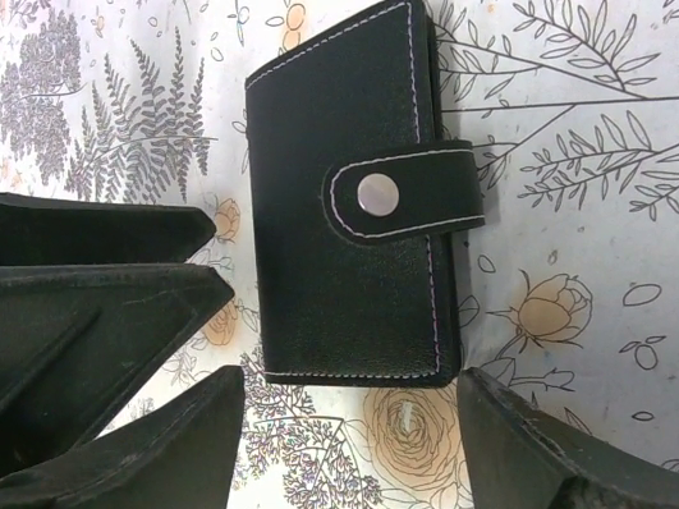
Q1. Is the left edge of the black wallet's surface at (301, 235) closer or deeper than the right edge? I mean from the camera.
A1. deeper

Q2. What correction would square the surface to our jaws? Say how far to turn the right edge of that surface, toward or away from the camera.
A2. turn it away from the camera by 40 deg

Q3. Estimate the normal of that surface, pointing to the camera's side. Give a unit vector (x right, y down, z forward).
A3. x=-0.67, y=-0.03, z=-0.74

